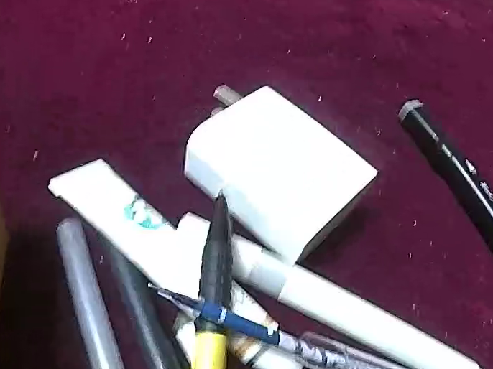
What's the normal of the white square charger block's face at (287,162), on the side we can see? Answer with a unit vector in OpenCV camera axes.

[0.17, -0.57, -0.80]

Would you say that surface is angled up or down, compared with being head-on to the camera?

Up.

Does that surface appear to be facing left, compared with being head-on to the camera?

No.

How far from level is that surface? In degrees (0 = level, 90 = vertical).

1°.

